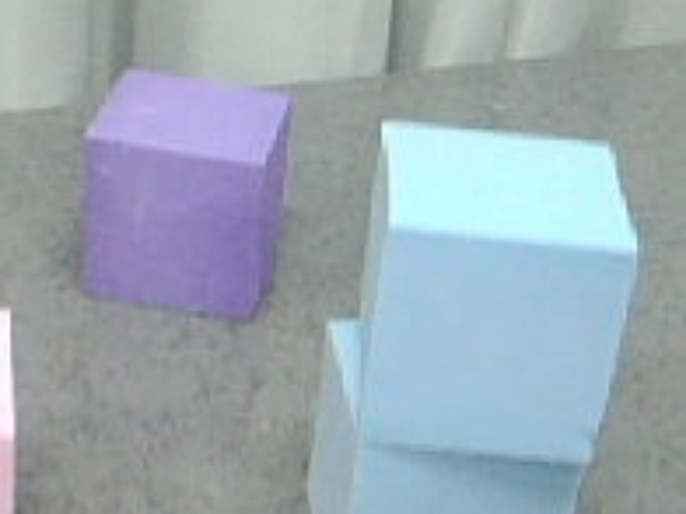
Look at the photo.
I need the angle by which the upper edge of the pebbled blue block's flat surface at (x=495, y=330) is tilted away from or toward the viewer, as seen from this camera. toward by 31°
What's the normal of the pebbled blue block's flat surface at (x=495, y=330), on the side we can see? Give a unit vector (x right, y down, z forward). (-0.01, 0.48, -0.88)
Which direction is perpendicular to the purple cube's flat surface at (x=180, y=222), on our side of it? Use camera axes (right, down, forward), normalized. (-0.14, 0.47, -0.87)
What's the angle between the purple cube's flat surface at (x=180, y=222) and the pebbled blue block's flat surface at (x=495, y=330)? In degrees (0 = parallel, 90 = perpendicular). 8°
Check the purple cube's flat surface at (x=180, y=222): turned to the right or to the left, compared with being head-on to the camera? left
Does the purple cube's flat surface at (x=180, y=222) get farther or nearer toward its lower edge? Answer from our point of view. farther
